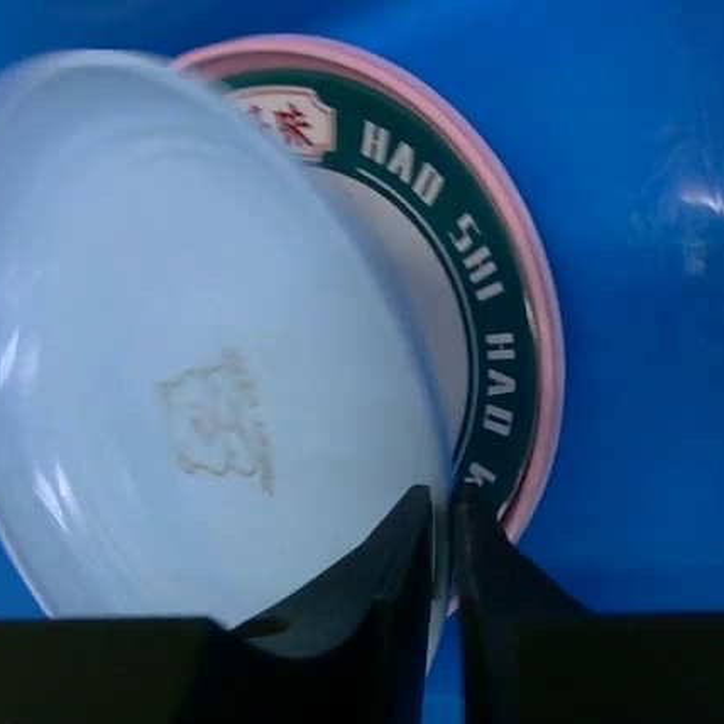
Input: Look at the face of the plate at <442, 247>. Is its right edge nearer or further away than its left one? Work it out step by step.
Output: Normal (right, down, forward): x=-0.39, y=0.13, z=-0.91
Result: Nearer
